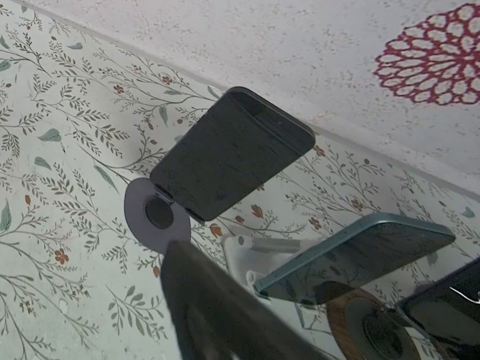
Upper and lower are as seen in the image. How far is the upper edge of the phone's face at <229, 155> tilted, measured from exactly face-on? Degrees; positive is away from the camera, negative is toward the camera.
-37
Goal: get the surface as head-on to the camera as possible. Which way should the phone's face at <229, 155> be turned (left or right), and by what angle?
turn it right by 13 degrees
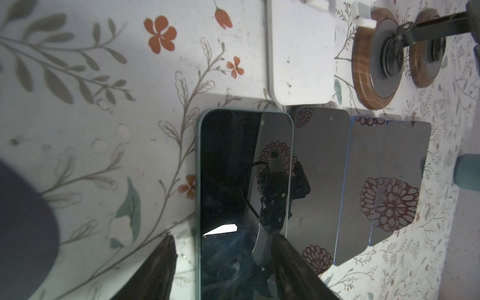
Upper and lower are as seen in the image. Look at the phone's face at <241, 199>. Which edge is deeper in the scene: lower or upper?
the lower edge
